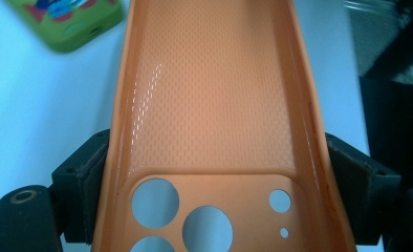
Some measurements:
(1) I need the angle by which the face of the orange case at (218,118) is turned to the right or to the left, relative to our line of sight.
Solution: 7° right.
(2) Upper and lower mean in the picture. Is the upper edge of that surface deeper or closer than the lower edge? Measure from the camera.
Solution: Deeper.
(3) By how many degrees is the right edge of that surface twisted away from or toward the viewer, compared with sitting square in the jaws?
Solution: 0°.
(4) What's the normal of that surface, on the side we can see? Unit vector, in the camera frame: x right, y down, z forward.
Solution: (0.07, -0.40, -0.91)
